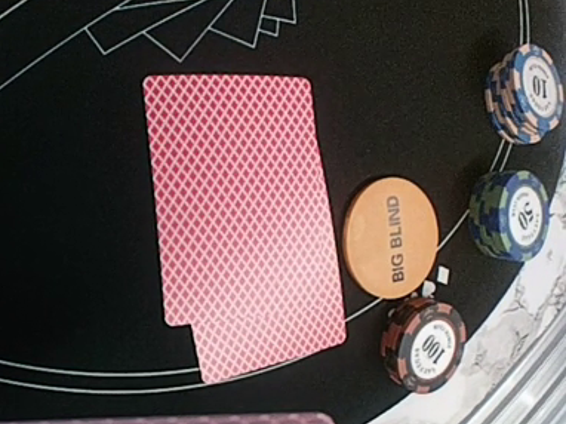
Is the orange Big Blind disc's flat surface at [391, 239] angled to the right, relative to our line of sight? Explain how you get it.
Normal (right, down, forward): x=0.41, y=0.03, z=-0.91
Result: yes
